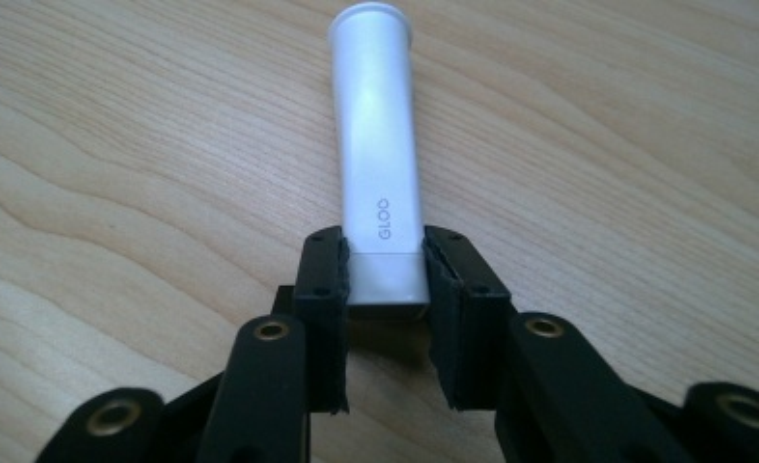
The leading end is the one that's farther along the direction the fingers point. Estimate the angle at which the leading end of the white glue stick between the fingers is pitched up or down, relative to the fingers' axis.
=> Up by 53°
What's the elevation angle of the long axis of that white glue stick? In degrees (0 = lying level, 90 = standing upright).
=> 5°
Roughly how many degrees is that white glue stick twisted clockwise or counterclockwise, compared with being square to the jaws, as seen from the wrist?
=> Counterclockwise by 3°
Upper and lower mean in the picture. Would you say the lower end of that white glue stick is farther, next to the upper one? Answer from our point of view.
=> No
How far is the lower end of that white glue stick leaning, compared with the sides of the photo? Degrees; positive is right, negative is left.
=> 4
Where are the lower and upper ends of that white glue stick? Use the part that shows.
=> <388, 307> and <367, 2>
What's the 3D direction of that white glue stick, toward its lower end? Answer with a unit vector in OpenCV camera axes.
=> (0.06, 0.94, -0.33)
